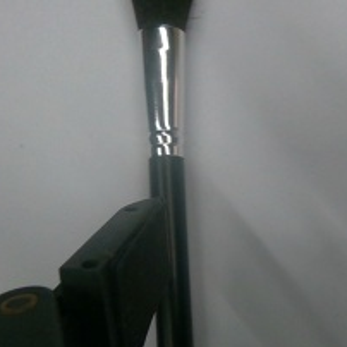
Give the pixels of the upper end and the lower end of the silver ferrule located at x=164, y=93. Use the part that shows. x=163, y=25 and x=165, y=155
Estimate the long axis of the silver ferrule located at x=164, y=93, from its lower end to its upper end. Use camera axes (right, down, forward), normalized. x=-0.01, y=-0.98, z=0.19
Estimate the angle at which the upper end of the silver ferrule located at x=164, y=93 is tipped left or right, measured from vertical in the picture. left by 1°
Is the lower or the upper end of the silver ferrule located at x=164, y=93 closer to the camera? the lower end
